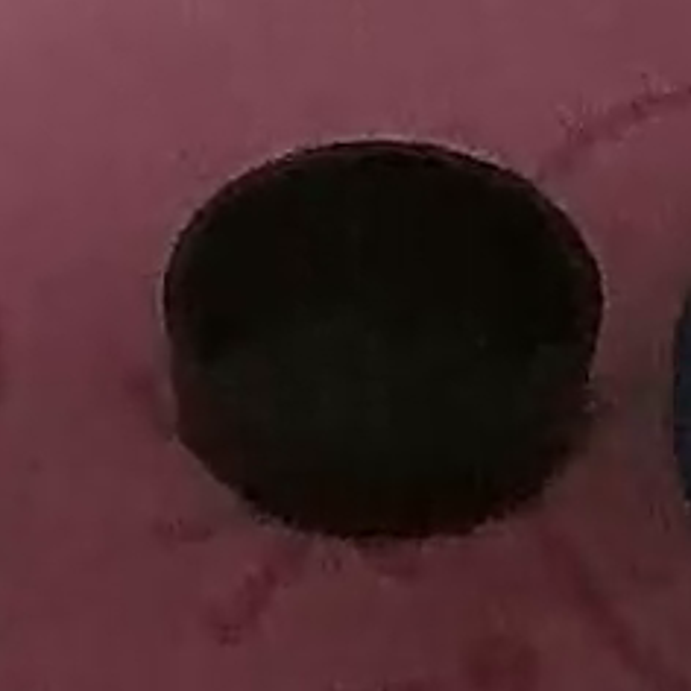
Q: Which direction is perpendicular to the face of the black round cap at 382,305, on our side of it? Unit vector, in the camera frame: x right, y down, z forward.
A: (0.04, -0.58, -0.81)
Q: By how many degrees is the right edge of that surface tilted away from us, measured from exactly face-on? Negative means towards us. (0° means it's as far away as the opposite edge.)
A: 4
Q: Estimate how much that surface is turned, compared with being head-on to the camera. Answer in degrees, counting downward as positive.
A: -37
